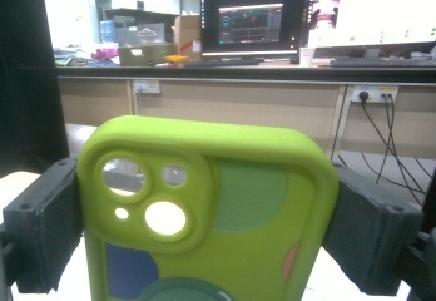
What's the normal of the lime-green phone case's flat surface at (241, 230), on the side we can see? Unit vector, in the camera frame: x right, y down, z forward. x=0.08, y=0.29, z=-0.95
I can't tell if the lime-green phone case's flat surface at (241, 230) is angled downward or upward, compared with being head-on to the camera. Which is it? Down.
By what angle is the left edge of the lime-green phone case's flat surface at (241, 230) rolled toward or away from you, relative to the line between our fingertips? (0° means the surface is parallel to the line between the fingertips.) Away by 5°.
